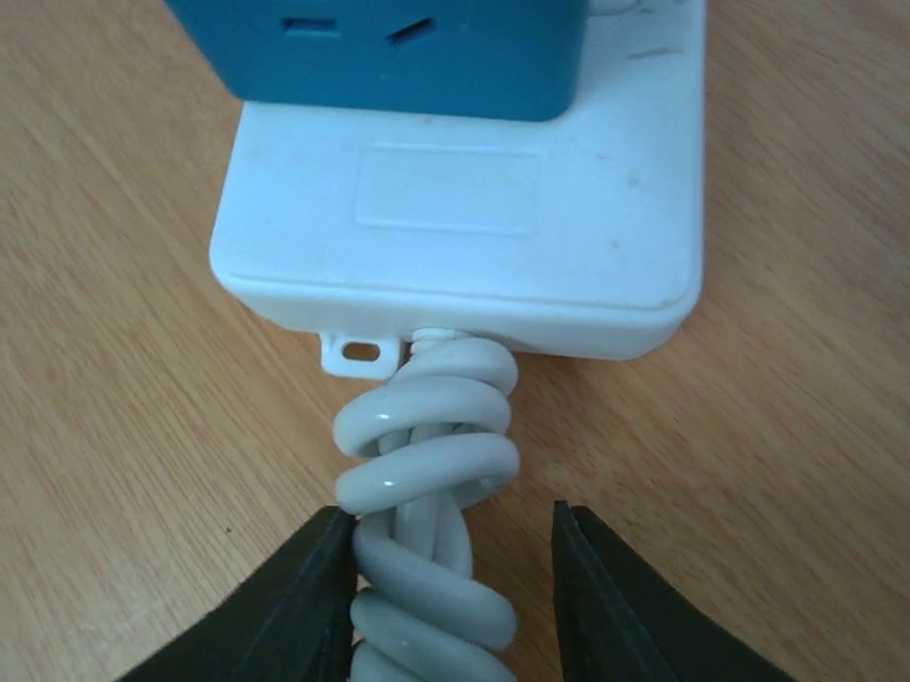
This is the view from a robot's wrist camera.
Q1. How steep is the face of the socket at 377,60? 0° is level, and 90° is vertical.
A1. 90°

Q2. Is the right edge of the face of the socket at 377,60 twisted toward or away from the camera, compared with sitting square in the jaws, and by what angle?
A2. toward by 7°

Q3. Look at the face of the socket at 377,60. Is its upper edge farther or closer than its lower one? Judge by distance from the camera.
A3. closer

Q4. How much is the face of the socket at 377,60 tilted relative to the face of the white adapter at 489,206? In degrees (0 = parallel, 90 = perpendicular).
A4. 87°

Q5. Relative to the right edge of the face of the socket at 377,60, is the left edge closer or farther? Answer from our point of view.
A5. farther

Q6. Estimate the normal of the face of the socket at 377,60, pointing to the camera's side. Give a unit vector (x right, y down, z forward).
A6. (-0.13, 0.97, -0.22)

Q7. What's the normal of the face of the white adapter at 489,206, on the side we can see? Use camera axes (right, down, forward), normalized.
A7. (-0.11, -0.19, -0.98)

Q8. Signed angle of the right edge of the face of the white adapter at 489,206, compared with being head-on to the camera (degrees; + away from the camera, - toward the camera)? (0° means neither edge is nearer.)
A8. -3

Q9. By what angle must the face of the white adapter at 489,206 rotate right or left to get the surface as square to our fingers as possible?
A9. turn it right by 8°

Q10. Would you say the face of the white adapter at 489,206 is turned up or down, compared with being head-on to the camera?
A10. up

